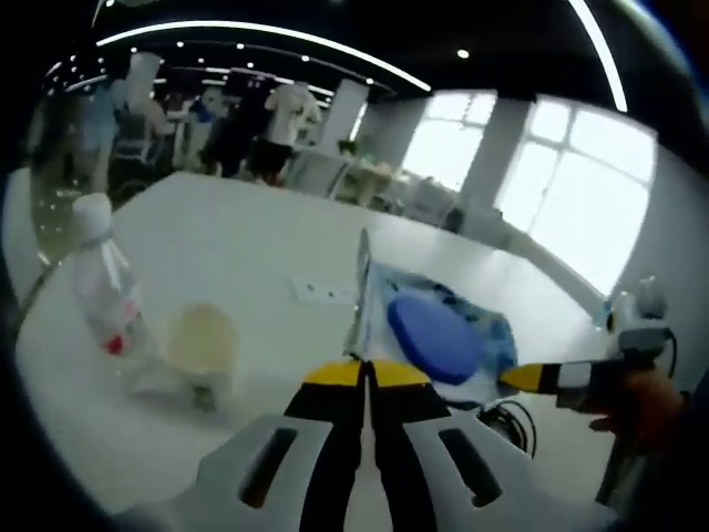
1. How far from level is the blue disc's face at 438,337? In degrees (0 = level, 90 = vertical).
15 degrees
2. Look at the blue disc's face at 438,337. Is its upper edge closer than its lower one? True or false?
false
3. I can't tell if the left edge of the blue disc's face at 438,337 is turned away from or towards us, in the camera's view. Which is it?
towards us
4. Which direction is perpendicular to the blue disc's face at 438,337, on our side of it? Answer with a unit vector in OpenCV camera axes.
x=0.49, y=-0.66, z=-0.58
